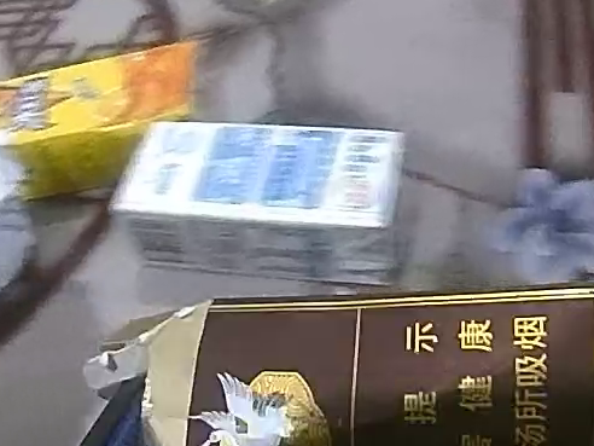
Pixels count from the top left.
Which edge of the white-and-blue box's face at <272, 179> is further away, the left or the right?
Left
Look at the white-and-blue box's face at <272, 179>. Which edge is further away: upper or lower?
Upper
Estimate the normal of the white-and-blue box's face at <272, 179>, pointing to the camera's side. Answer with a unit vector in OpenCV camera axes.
[-0.16, -0.63, -0.76]
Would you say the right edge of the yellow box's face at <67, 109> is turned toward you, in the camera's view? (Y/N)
Y
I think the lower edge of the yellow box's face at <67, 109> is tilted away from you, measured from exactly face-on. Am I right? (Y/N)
N
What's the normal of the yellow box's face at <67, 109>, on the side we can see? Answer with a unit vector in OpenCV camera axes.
[-0.11, -0.64, -0.76]
